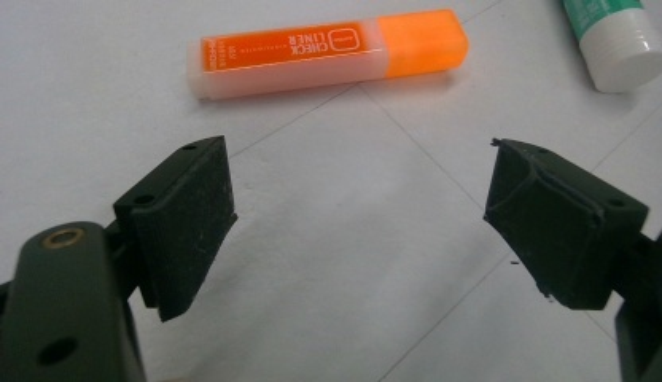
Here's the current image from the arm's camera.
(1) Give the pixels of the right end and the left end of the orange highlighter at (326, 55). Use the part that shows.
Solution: (468, 38) and (186, 72)
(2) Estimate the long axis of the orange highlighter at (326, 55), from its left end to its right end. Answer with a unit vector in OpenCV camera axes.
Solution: (0.98, -0.17, 0.10)
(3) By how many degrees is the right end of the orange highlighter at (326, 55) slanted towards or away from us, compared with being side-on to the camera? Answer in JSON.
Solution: {"direction": "away", "degrees": 10}
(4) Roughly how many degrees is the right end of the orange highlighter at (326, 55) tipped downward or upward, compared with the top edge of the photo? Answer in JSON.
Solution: {"direction": "up", "degrees": 7}
